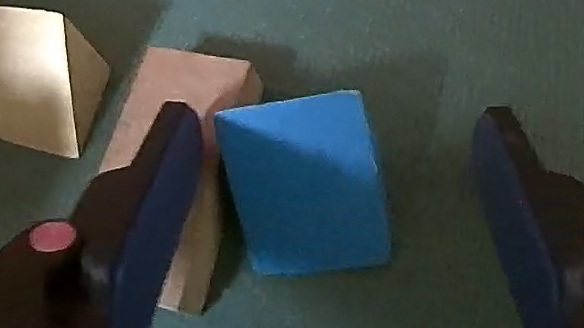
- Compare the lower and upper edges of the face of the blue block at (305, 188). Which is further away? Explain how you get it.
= Normal (right, down, forward): (-0.18, 0.34, -0.92)
Result: the lower edge
